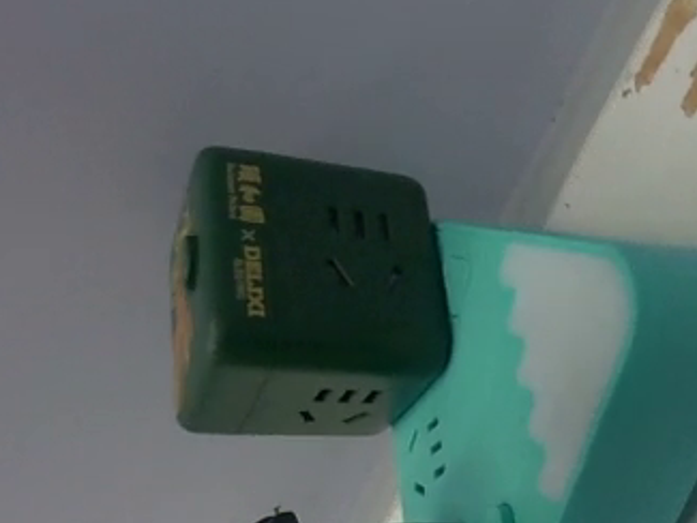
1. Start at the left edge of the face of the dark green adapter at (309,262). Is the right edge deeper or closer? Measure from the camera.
deeper
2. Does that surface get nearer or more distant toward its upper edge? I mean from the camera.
more distant
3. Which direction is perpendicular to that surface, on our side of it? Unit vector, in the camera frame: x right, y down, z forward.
x=0.17, y=-0.46, z=-0.87
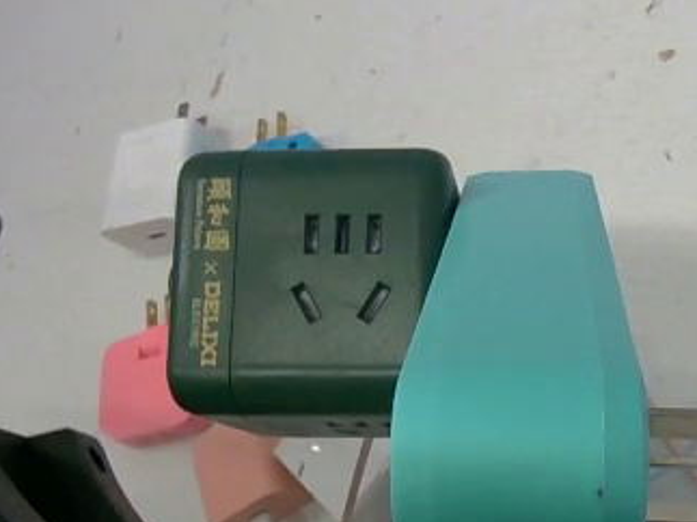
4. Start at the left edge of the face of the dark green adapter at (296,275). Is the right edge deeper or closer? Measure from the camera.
closer
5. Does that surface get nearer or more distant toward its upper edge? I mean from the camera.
more distant
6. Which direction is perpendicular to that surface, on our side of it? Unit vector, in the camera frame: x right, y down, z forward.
x=-0.21, y=-0.33, z=-0.92
